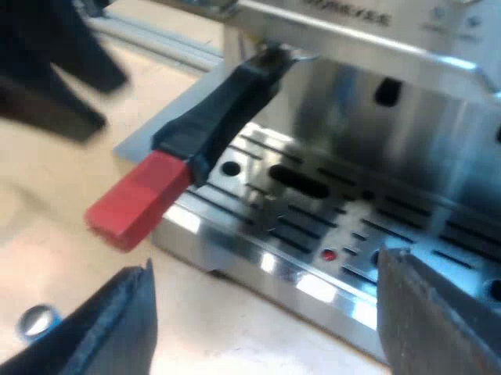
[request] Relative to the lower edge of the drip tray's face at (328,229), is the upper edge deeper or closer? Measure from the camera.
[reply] Deeper.
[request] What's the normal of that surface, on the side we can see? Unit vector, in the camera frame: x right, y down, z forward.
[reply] (-0.05, -0.67, -0.74)
